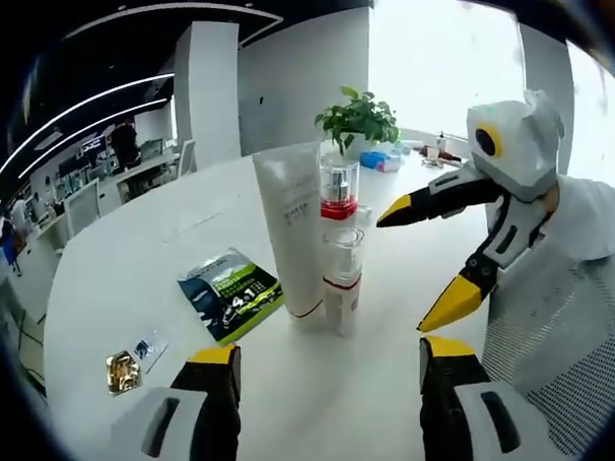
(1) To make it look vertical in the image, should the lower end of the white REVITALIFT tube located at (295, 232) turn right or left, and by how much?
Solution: turn it 6 degrees left
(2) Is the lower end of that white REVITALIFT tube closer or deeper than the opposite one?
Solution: deeper
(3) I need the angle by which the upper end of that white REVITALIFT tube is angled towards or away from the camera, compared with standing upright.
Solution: 3 degrees away
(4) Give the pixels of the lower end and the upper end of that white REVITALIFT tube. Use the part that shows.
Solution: (306, 319) and (288, 144)
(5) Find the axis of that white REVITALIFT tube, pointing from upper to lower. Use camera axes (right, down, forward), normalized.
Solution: [0.07, 0.88, 0.47]
